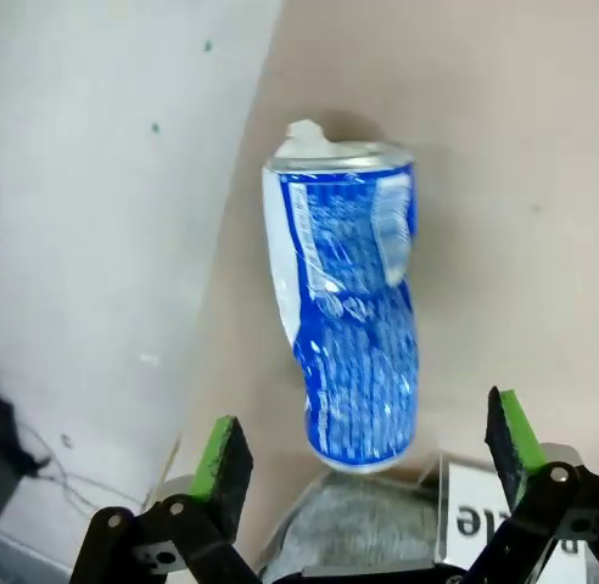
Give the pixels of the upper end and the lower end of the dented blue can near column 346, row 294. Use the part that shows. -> column 319, row 117 and column 373, row 471
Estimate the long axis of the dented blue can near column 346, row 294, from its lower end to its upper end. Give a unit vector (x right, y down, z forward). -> (-0.18, -0.90, -0.40)
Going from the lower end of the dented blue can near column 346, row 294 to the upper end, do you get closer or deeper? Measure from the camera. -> closer
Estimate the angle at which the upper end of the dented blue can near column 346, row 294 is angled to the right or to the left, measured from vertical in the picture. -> 9 deg left
